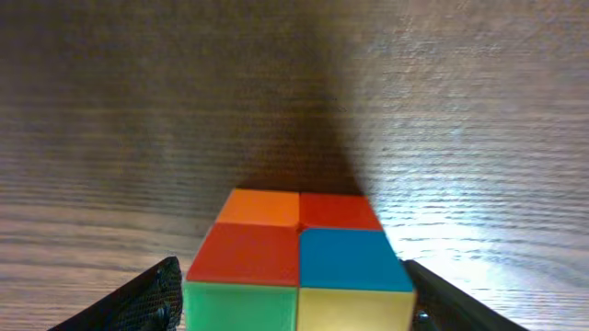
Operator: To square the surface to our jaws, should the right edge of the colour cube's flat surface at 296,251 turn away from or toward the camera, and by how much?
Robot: Turn it 4 deg toward the camera.
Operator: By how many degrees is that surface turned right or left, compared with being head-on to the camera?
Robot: 8 deg right.
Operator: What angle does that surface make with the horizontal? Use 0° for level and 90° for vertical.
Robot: 88 deg.
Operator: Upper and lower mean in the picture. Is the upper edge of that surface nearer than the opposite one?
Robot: No.
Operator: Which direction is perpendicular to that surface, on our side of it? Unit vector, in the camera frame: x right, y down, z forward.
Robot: (0.07, -0.94, -0.32)
